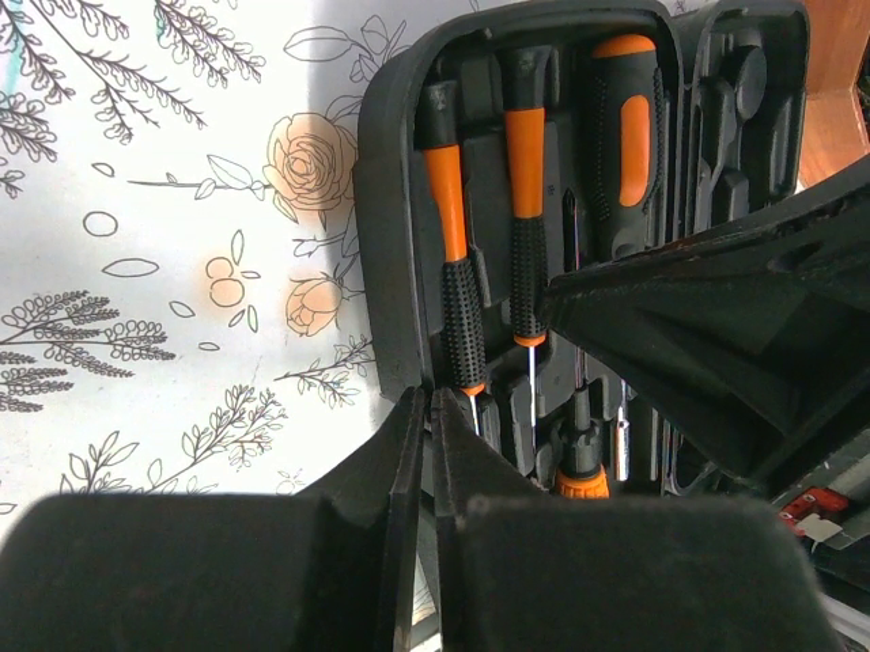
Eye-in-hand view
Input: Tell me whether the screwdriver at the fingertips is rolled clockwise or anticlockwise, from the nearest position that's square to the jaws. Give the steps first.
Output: Ends: upper 434,83; lower 478,435
Axis, lower to upper (right, down, forward): [-0.13, -0.92, -0.37]
Fingers: [0.00, -0.76, 0.65]
Result: anticlockwise
